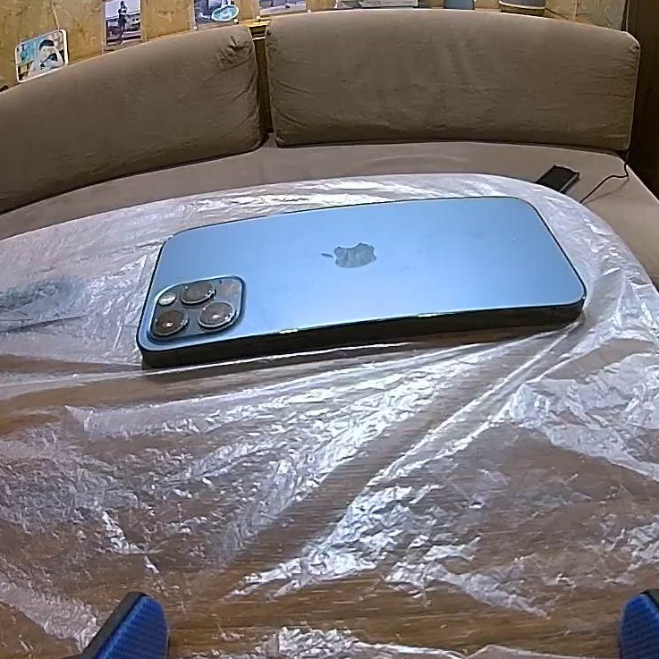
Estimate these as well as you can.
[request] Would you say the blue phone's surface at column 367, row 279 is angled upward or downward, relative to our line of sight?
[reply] Up
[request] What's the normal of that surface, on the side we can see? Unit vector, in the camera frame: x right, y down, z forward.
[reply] [-0.10, -0.73, -0.68]
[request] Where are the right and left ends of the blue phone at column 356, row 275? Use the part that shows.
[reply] column 583, row 257 and column 132, row 314
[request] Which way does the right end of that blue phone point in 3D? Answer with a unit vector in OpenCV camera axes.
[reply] [0.99, -0.14, 0.00]
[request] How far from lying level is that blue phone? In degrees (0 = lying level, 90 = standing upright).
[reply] 0°
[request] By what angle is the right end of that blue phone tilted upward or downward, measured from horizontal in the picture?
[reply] Up by 7°
